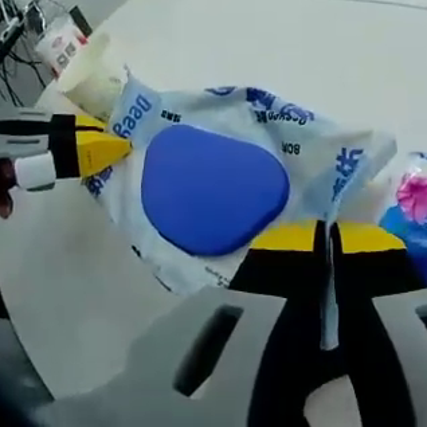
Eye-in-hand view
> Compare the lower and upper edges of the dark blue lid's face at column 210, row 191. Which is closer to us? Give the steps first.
Normal (right, down, forward): (-0.57, -0.15, -0.81)
Result: the lower edge
